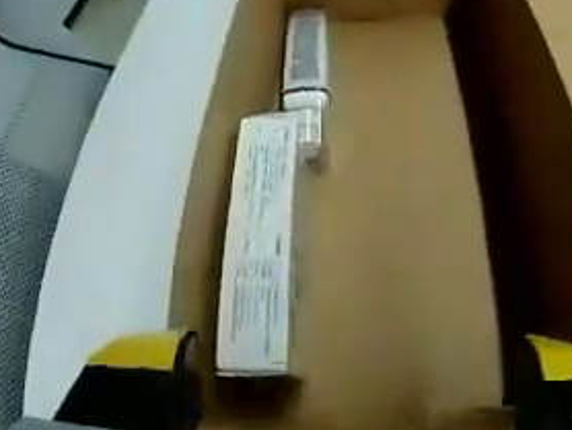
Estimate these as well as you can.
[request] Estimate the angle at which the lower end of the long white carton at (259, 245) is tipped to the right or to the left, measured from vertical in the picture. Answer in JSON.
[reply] {"direction": "left", "degrees": 5}
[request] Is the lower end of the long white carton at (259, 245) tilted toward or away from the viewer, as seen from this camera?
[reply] toward
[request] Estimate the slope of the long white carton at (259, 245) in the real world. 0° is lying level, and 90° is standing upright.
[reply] 1 degree
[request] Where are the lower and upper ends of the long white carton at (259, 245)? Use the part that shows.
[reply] (251, 377) and (274, 112)
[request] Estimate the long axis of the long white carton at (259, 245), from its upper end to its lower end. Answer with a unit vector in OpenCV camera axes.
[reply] (-0.07, 0.91, -0.42)
